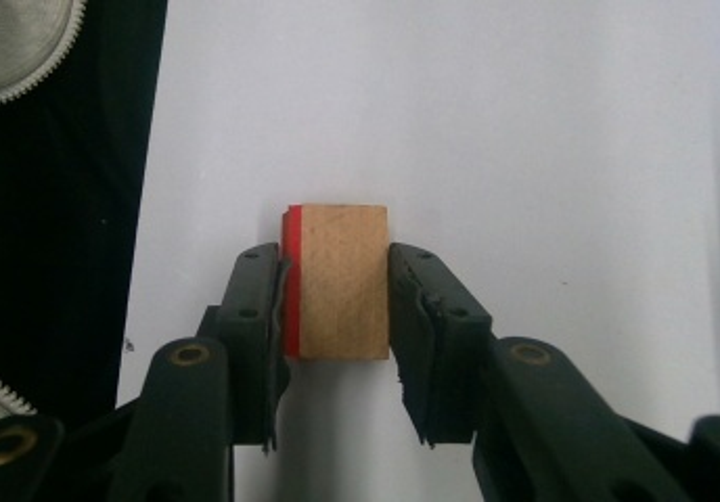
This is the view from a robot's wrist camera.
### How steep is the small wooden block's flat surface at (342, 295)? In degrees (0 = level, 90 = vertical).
9°

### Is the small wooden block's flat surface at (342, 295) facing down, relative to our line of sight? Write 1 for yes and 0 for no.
0

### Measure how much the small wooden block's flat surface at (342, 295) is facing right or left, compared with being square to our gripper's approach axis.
2° right

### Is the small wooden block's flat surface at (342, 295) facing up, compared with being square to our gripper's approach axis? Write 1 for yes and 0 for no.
1

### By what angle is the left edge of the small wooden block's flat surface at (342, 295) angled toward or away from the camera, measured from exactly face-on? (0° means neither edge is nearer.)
8° toward

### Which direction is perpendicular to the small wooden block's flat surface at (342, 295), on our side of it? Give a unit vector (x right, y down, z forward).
x=0.16, y=-0.29, z=-0.94

